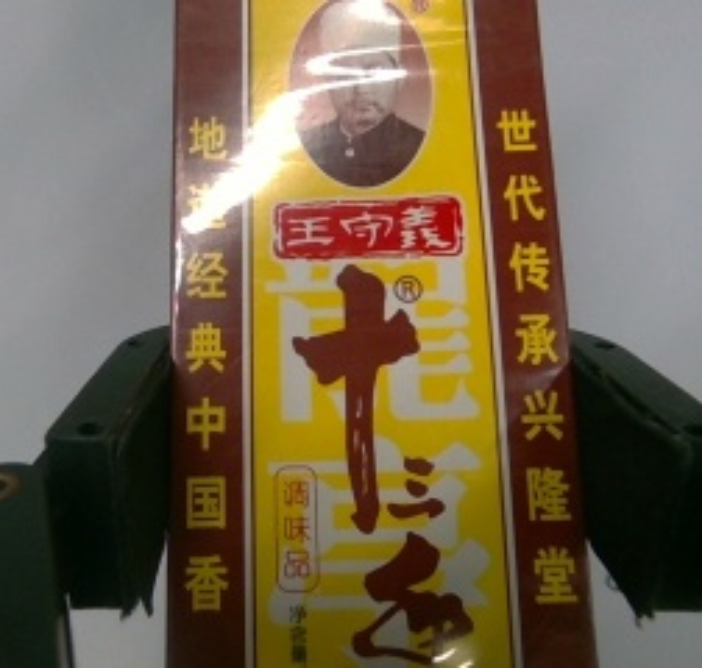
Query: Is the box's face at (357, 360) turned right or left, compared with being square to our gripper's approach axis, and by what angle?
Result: 2 degrees left
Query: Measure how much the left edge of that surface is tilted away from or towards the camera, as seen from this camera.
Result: 4 degrees towards the camera
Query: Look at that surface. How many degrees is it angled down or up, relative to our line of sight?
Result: 6 degrees up
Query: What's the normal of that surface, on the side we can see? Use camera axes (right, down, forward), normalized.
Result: x=0.05, y=-0.16, z=-0.99
